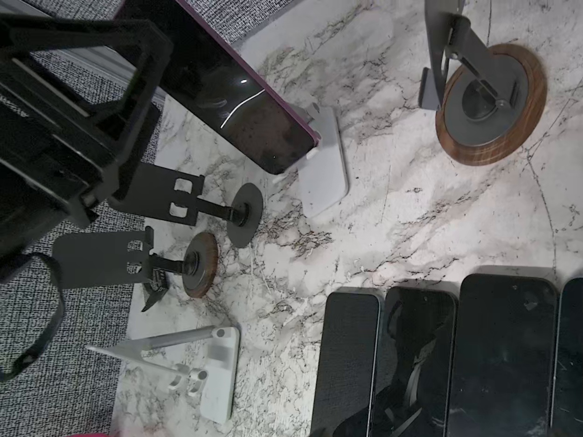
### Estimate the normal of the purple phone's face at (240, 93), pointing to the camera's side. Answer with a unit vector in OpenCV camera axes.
x=-0.09, y=0.73, z=-0.68

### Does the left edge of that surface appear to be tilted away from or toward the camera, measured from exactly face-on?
Away

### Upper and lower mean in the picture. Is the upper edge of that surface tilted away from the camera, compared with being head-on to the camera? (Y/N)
N

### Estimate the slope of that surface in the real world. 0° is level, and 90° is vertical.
75 deg

